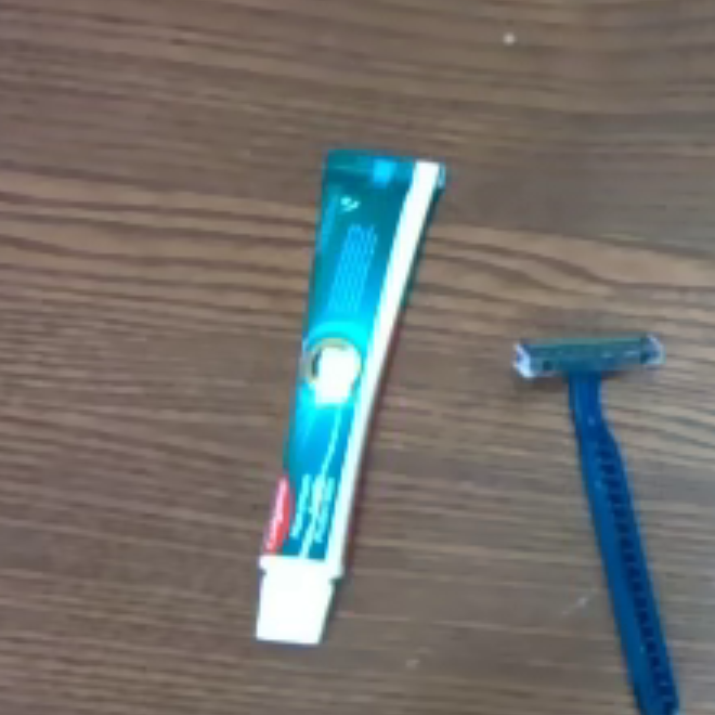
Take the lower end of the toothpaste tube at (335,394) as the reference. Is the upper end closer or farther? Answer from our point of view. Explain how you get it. Ends: upper (390,150); lower (281,642)
Axis, lower to upper (right, down, forward): x=0.21, y=-0.94, z=0.25
Result: Farther.
